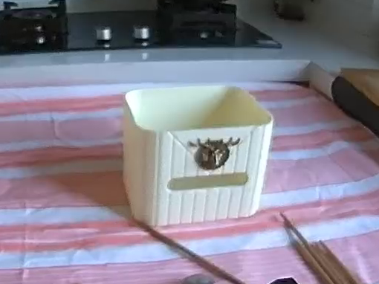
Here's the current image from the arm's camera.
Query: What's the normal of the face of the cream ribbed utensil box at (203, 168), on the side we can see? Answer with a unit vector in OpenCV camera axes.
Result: (0.27, 0.46, -0.85)
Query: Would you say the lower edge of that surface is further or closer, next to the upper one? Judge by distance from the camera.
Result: Further
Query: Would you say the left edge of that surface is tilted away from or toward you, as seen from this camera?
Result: Toward
